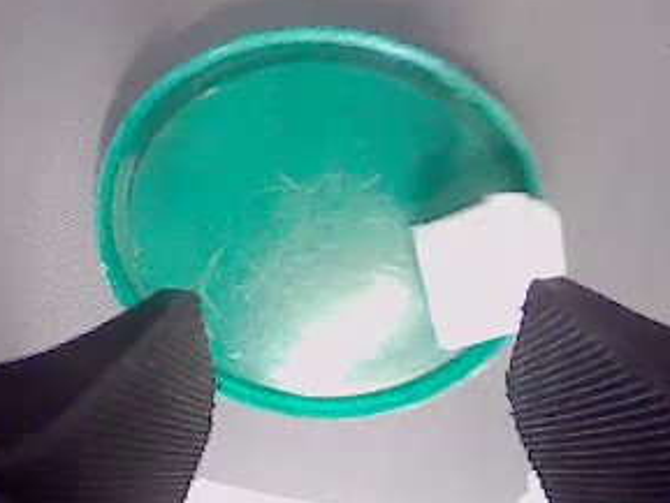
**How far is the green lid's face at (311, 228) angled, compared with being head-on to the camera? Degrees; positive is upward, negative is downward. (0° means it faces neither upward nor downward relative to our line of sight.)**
-20

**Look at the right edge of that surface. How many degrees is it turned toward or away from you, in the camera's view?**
0 deg

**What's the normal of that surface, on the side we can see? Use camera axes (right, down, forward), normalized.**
x=0.03, y=0.38, z=-0.93

